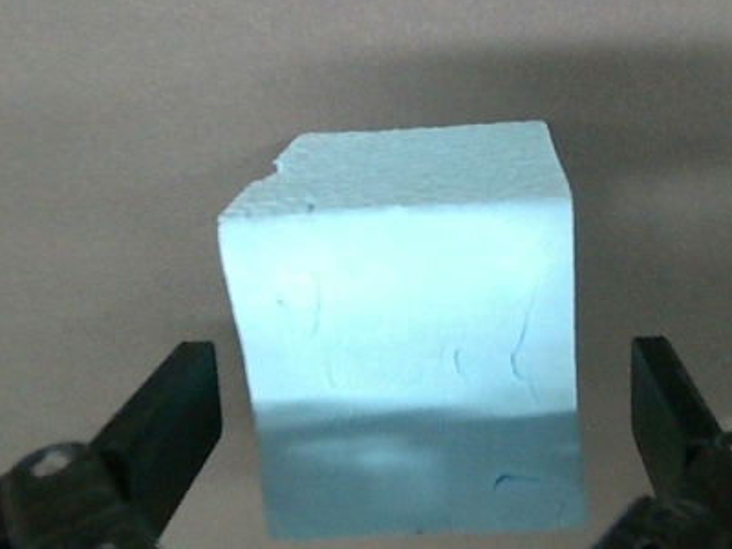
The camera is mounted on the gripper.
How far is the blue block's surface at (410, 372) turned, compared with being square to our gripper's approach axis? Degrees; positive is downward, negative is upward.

7

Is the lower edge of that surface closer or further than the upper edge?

further

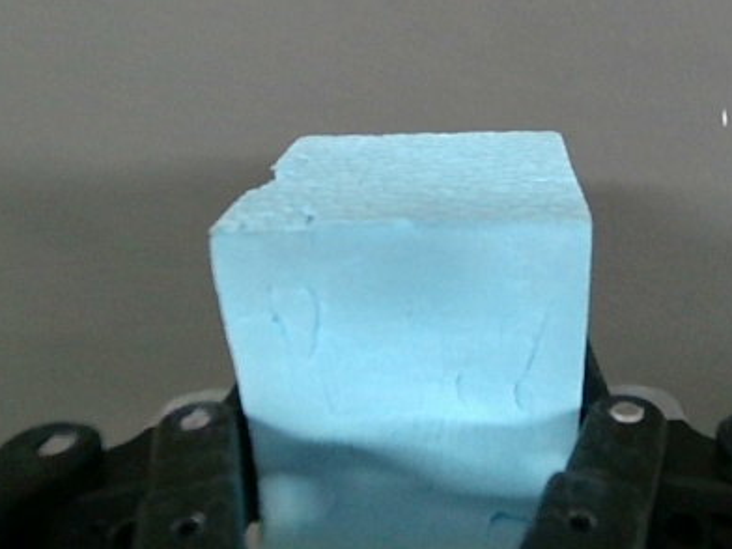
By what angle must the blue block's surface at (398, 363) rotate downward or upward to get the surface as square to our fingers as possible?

turn it 12 degrees upward

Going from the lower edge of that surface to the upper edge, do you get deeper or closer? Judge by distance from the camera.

closer

